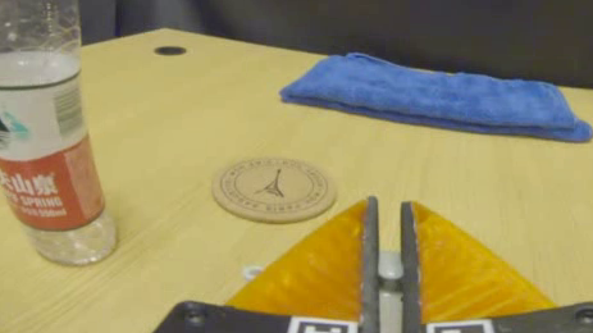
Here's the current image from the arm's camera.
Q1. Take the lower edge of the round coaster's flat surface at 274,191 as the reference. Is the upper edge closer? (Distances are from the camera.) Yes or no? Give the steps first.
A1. Normal (right, down, forward): (-0.02, -0.86, -0.51)
Result: No

